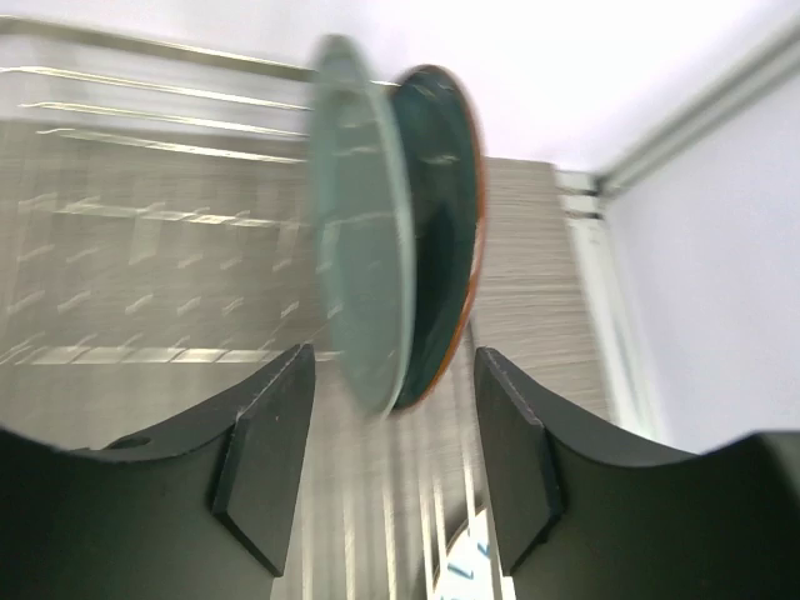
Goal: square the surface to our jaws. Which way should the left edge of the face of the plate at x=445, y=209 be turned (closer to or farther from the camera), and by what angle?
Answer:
Turn it closer to the camera by 63 degrees
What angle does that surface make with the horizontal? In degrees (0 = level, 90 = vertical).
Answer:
82 degrees
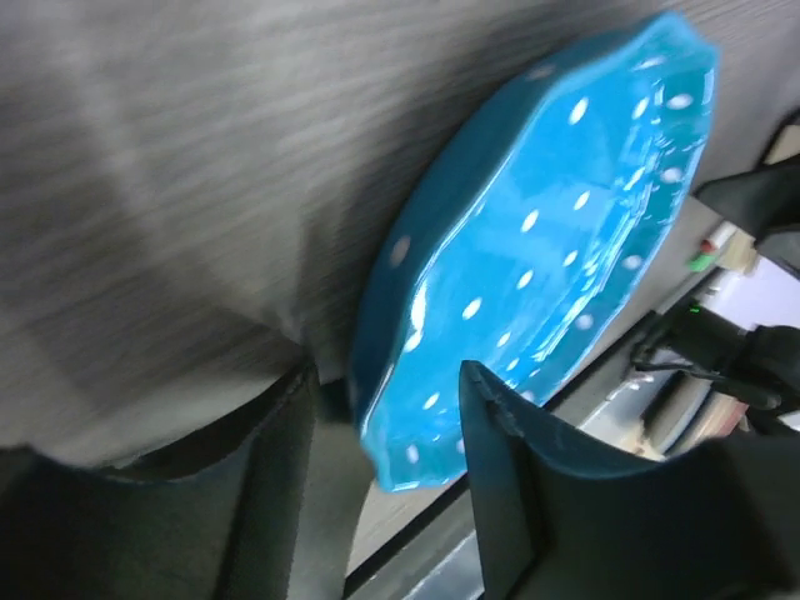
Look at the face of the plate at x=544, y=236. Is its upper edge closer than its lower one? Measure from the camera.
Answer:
Yes
